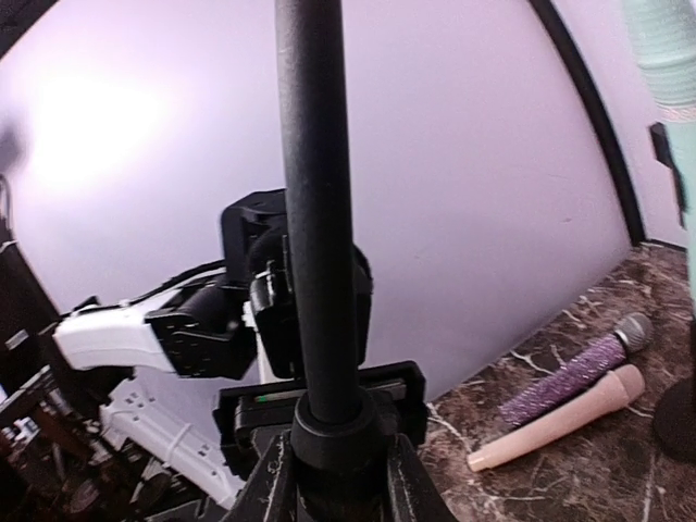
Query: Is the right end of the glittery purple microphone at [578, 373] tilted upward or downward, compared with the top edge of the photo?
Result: Up
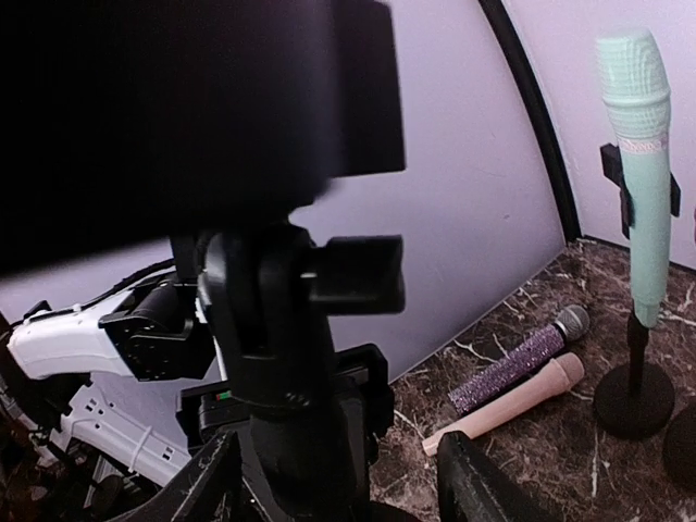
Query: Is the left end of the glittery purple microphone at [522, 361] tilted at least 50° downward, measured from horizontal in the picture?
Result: No
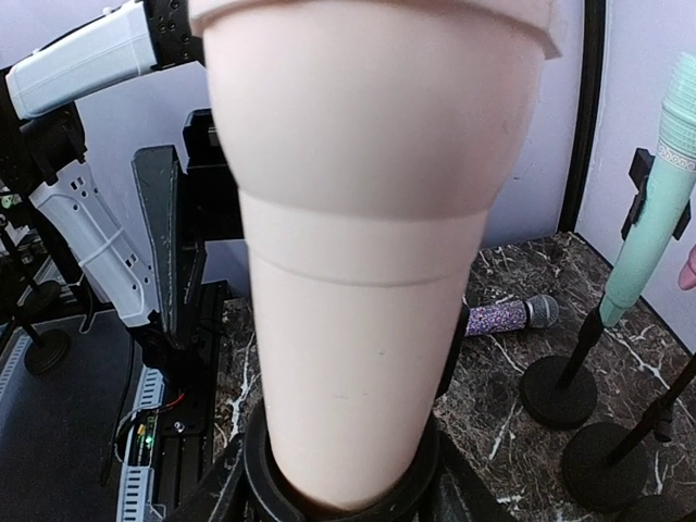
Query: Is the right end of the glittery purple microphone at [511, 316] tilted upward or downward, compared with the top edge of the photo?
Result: Up
